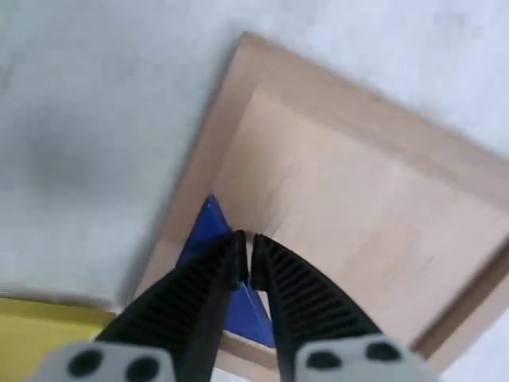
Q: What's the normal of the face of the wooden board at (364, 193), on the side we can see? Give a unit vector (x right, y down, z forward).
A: (-0.06, 0.39, -0.92)
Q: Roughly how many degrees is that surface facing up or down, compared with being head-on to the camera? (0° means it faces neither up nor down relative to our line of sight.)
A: 24° down.
